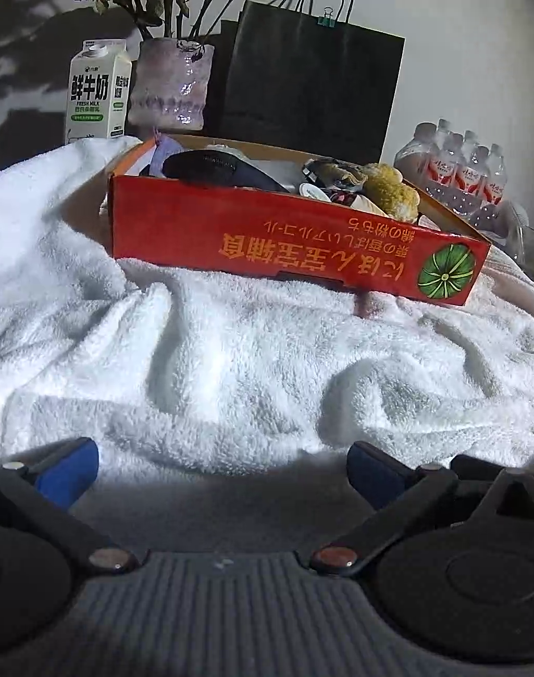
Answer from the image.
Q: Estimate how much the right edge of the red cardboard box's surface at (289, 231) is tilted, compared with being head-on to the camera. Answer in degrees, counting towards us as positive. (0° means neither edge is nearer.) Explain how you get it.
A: Normal (right, down, forward): x=0.07, y=0.65, z=-0.76
Result: -8
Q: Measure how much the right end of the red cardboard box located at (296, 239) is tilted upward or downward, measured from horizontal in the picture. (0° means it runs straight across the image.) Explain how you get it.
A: Ends: right (481, 283); left (105, 215)
Result: down by 10°
